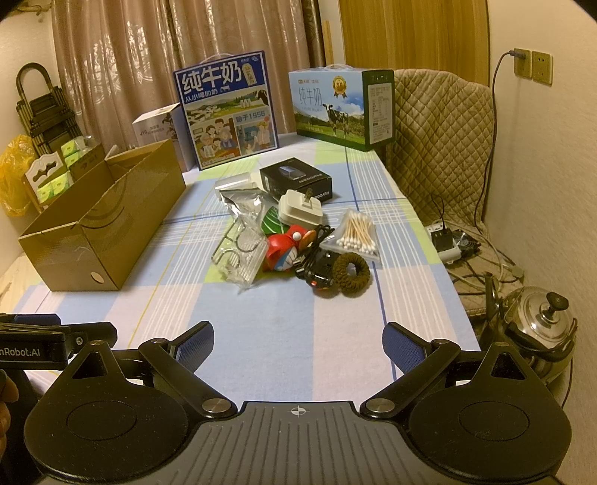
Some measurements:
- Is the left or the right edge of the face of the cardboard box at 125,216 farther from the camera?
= the right edge
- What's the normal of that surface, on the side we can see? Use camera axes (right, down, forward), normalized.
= [0.99, -0.07, -0.08]
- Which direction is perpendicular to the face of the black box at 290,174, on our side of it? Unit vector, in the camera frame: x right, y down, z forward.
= [-0.14, -0.77, -0.62]
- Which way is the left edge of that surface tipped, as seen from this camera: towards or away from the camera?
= away
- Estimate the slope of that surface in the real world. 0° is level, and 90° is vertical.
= 1 degree
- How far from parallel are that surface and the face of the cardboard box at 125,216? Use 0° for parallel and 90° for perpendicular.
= 88 degrees
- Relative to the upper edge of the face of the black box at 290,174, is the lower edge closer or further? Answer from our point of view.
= closer
